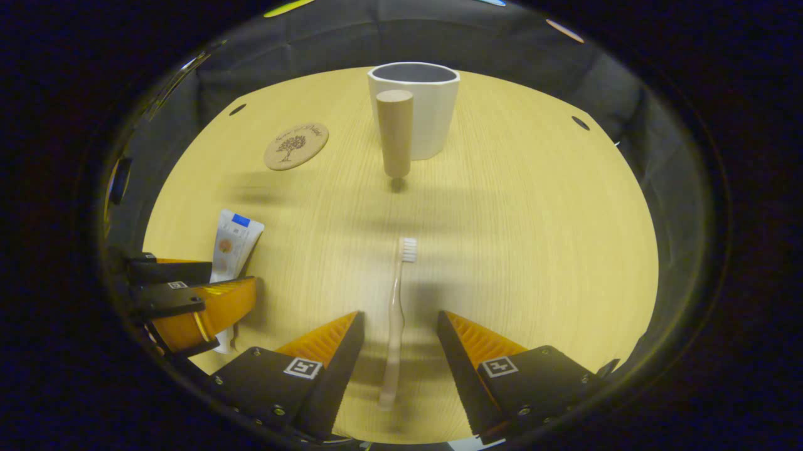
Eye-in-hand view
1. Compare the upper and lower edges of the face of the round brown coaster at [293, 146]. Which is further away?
the upper edge
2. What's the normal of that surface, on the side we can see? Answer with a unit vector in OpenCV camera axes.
[0.01, -0.31, -0.95]
